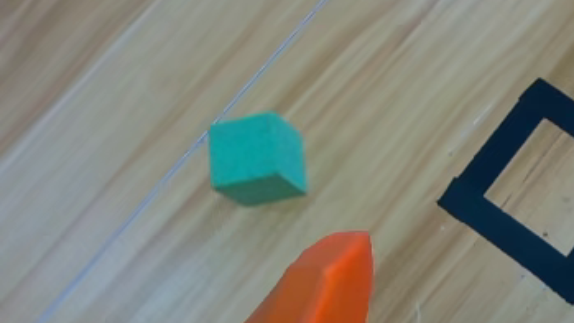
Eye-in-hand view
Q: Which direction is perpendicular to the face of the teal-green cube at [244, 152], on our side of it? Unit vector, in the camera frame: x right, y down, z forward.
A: [-0.41, -0.32, -0.86]
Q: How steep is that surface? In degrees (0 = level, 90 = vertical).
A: 0 degrees
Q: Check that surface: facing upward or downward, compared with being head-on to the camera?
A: up
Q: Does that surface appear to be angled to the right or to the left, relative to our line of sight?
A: left
